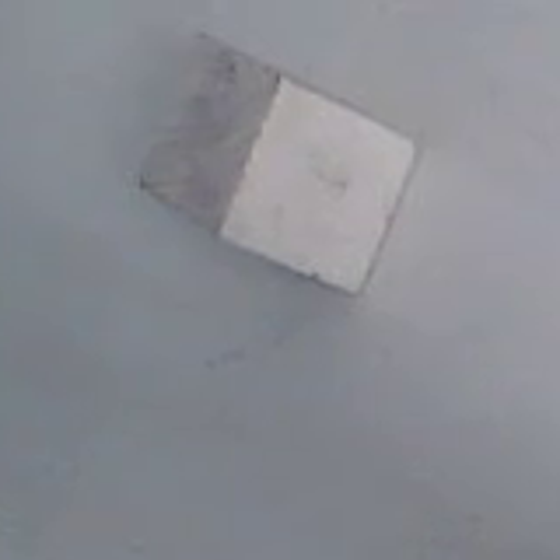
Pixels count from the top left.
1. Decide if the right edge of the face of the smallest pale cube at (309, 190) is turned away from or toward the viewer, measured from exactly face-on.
away from the viewer
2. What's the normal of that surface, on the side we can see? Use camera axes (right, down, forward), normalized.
x=0.46, y=0.31, z=-0.83
